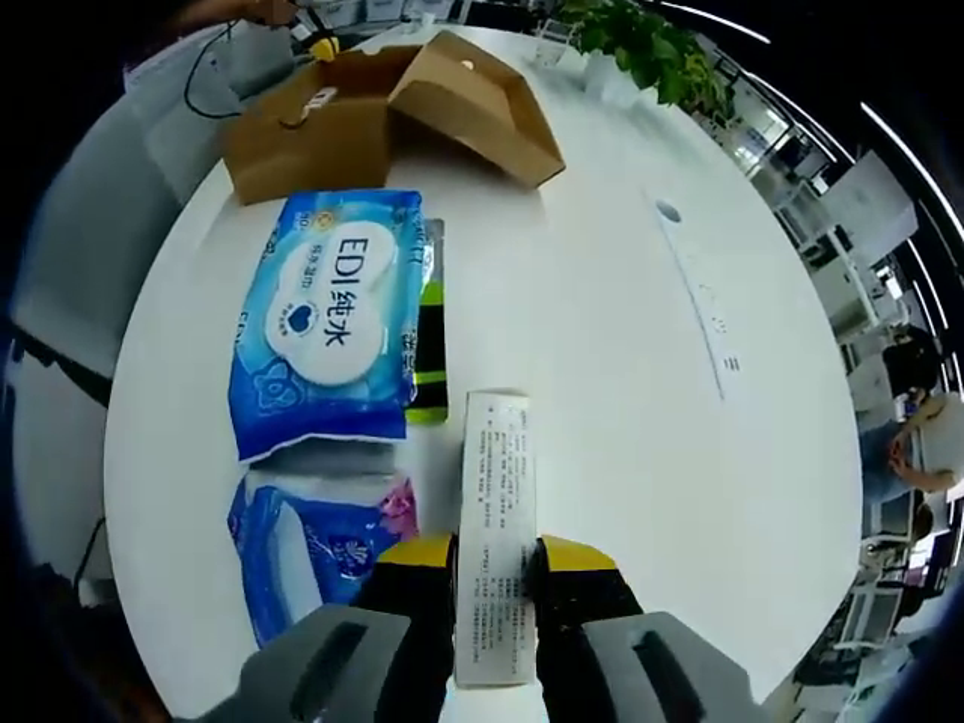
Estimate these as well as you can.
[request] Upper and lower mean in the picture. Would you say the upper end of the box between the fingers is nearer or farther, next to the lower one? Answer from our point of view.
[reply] farther
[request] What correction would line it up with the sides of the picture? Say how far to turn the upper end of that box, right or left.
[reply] turn it 1 degree left
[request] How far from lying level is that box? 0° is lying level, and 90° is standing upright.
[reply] 22 degrees
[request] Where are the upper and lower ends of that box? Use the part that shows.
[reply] 498,392 and 495,687
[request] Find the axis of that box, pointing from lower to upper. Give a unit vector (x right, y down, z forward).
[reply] (0.04, -0.69, 0.72)
